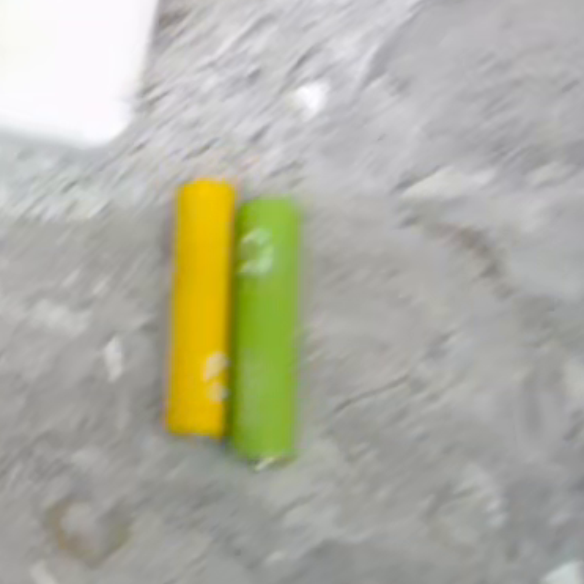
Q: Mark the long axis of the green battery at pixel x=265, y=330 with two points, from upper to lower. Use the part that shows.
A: x=270, y=197 and x=259, y=465
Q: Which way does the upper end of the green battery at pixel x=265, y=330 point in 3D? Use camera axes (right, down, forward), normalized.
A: (0.04, -0.97, 0.23)
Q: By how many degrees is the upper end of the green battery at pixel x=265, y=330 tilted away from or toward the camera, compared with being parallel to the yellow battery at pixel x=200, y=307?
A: toward the camera by 1°
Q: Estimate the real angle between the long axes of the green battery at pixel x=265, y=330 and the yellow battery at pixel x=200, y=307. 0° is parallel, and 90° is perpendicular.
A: 1°
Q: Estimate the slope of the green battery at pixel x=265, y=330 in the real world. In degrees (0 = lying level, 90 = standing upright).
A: 0°
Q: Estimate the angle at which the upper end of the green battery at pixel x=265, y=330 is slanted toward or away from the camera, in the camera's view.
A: away from the camera by 12°
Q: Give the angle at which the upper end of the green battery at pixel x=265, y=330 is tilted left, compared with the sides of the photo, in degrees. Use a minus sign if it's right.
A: -2
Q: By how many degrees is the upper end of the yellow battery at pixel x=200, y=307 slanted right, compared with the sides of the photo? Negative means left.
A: 3
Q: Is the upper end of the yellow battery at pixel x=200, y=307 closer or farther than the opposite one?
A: farther
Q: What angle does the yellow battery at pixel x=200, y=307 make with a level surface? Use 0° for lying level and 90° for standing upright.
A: 1°
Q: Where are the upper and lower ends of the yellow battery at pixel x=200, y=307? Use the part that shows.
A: x=206, y=180 and x=194, y=435
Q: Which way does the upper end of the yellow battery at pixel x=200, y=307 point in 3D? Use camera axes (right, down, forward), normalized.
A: (0.03, -0.97, 0.25)
